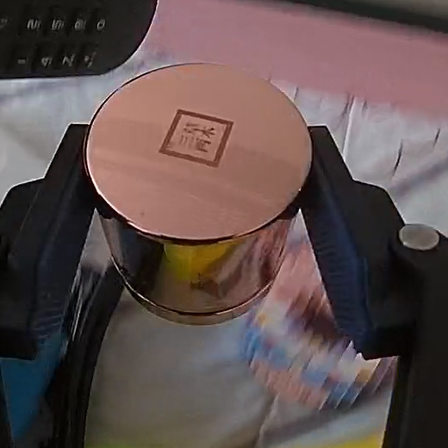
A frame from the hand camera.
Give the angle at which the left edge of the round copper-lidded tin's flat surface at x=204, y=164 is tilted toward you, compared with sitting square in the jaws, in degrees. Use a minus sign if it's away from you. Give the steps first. Normal (right, down, forward): [0.01, -0.41, -0.91]
Line between the fingertips: [1.00, -0.01, 0.06]
Result: -3
